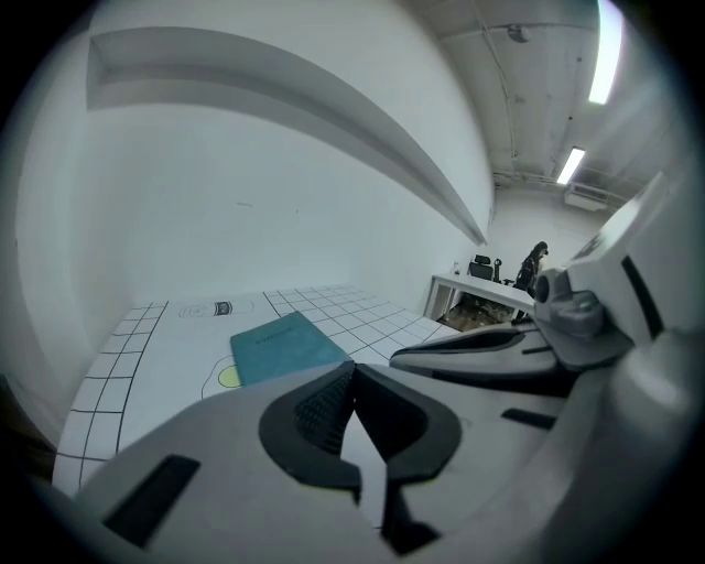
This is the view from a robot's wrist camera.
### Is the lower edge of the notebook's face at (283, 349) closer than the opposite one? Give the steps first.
Normal (right, down, forward): [-0.03, -0.91, -0.41]
Result: yes

